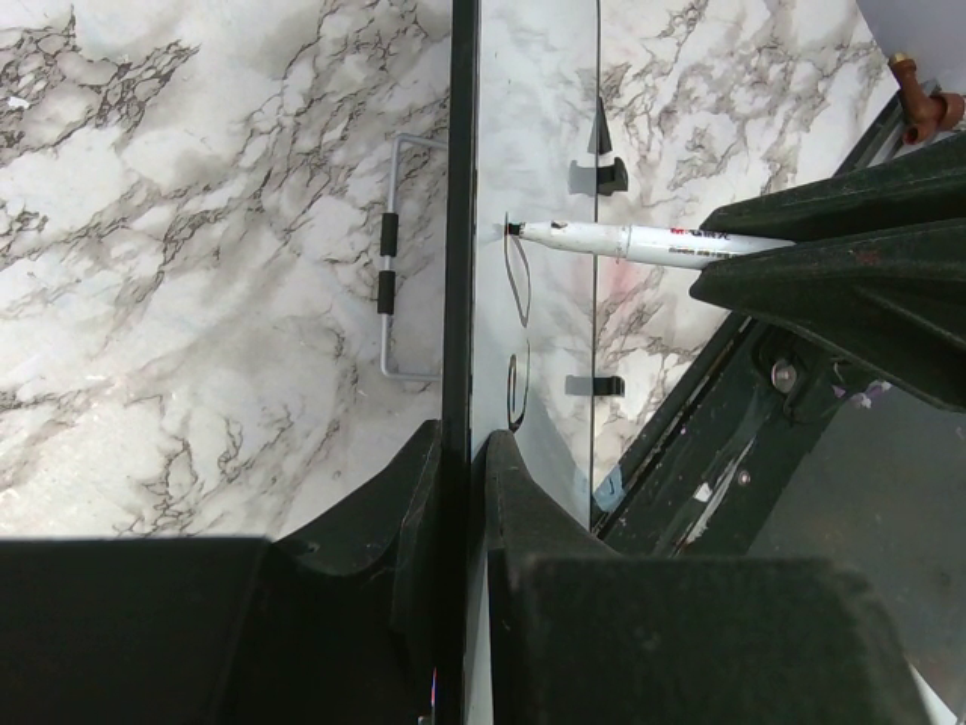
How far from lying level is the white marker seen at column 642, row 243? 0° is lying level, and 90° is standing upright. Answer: 37 degrees
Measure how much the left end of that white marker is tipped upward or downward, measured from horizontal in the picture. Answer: 5 degrees up
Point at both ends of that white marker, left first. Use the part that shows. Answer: column 507, row 232 and column 790, row 255
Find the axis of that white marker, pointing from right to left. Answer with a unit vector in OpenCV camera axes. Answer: [-0.97, -0.12, 0.21]
